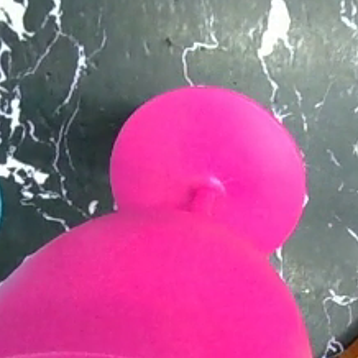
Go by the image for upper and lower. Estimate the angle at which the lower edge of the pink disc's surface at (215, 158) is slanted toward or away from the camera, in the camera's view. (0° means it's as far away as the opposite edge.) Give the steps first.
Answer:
Normal (right, down, forward): (-0.12, 0.24, -0.96)
Result: Away from the camera by 12 degrees.
